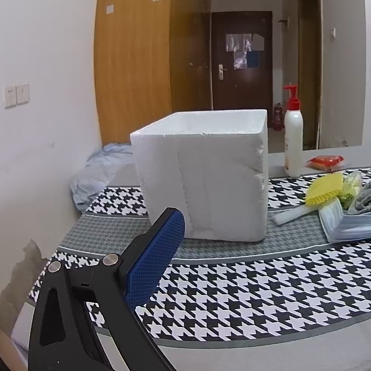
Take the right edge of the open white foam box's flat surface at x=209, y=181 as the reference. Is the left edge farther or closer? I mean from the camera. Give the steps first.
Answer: Normal (right, down, forward): [-0.33, 0.45, -0.83]
Result: Farther.
